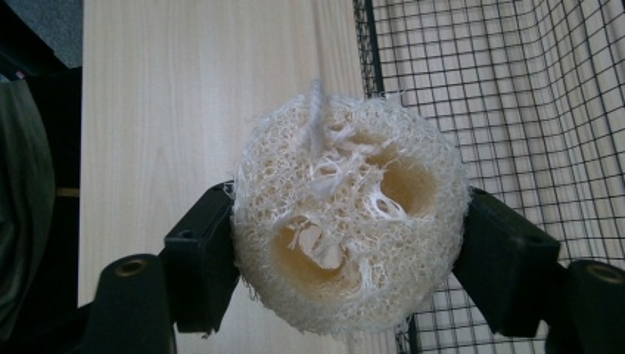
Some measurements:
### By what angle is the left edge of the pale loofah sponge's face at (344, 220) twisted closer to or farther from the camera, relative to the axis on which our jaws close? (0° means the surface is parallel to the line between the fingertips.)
0°

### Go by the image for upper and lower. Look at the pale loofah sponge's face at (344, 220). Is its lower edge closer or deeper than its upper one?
Deeper

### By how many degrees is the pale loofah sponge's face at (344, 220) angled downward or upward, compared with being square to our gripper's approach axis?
Up by 12°

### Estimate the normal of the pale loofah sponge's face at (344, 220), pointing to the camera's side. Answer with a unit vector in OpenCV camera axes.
[0.00, 0.10, -1.00]

